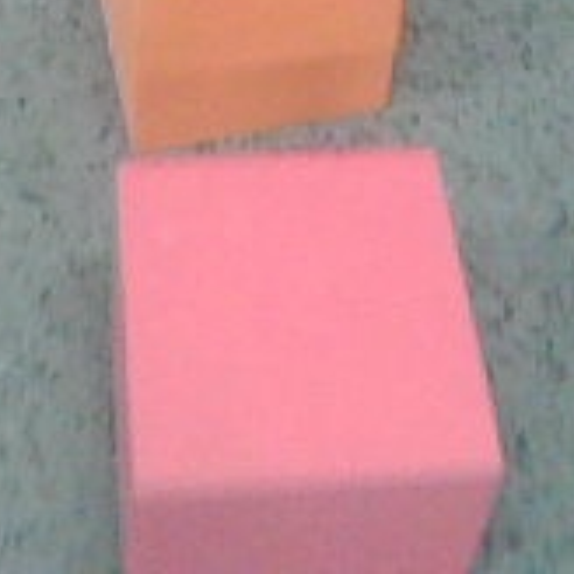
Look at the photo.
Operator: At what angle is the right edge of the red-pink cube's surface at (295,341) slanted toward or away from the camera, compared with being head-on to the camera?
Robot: 5° away
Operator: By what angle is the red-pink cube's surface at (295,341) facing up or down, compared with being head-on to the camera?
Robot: 28° up
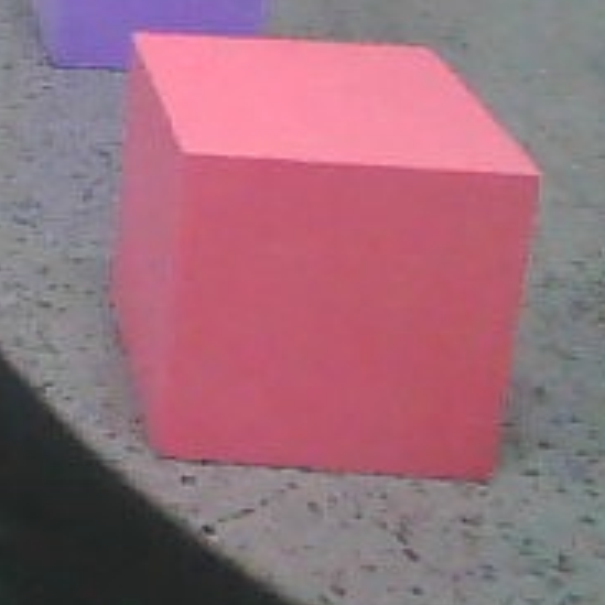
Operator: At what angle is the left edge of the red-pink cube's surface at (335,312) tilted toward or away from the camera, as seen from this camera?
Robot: 13° toward
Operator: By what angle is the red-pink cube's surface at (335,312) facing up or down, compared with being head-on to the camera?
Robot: 30° down
